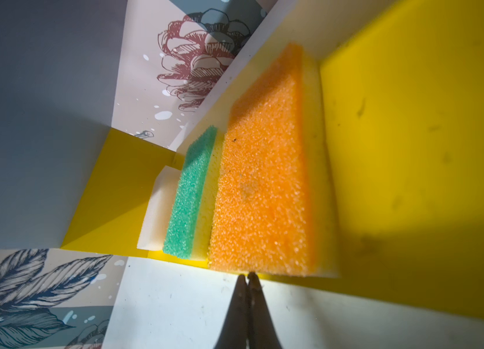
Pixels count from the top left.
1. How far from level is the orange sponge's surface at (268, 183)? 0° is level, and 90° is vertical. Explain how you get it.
Normal (right, down, forward): (-0.82, -0.27, -0.51)
Up: (-0.83, -0.28, -0.48)
Result: 2 degrees
